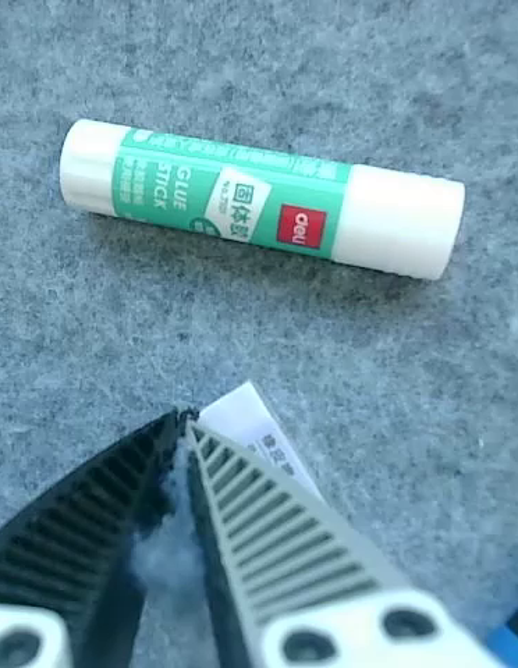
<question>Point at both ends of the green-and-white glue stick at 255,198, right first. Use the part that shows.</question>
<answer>455,239 and 61,157</answer>
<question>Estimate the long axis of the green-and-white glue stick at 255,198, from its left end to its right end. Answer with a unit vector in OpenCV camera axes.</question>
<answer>[0.96, 0.24, -0.11]</answer>
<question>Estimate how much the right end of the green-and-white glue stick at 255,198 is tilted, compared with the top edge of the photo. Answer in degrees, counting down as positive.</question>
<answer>12</answer>
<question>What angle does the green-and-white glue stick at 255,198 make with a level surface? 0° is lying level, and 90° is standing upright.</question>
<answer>2°</answer>
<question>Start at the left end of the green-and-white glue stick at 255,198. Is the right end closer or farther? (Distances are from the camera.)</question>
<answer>closer</answer>
